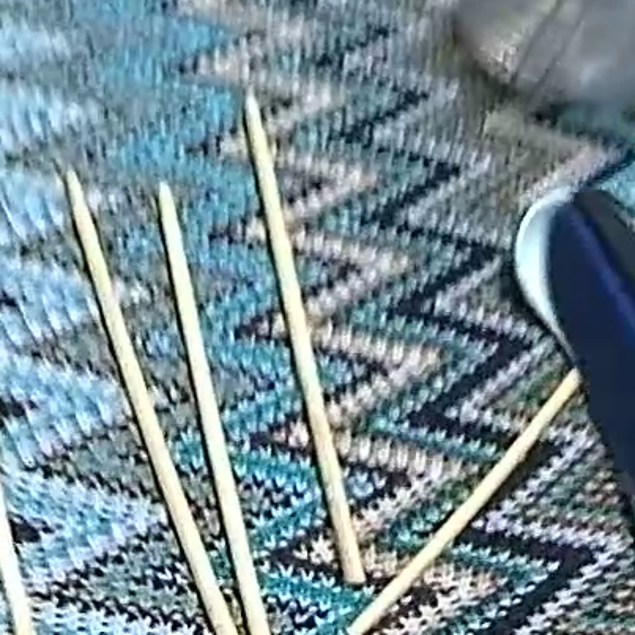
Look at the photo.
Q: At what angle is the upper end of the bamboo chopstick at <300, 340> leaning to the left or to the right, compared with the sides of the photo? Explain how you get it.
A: Ends: upper <247, 90>; lower <354, 586>
Result: left by 12 degrees
